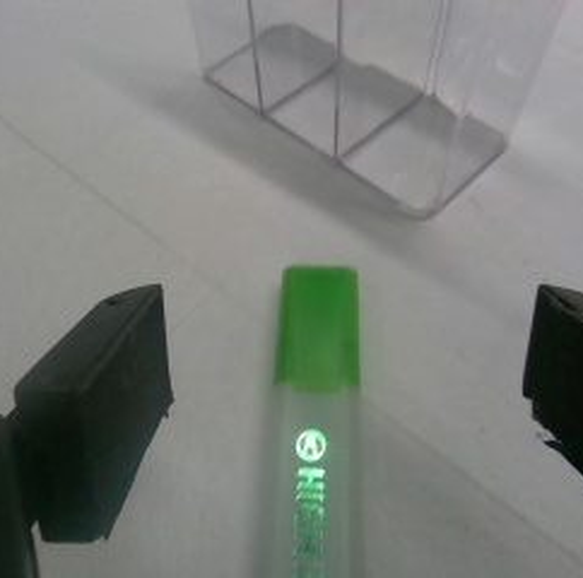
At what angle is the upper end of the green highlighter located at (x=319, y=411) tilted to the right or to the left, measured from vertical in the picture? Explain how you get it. Ends: upper (x=314, y=265); lower (x=324, y=576)
Result: 2° left.
